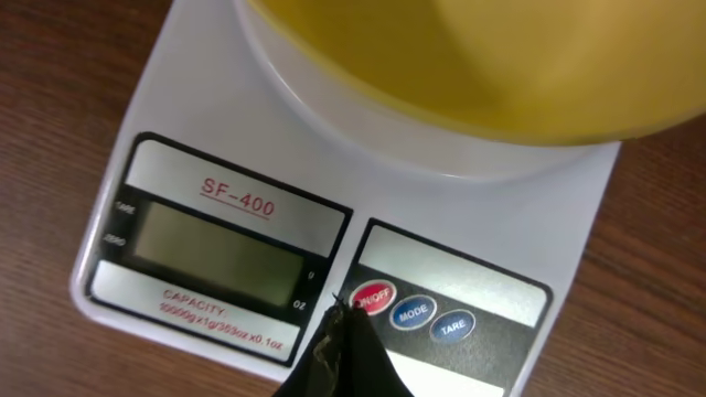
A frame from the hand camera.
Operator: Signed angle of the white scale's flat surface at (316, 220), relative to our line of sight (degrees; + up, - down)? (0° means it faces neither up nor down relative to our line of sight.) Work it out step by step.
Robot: Normal (right, down, forward): x=0.07, y=0.09, z=-0.99
Result: -9
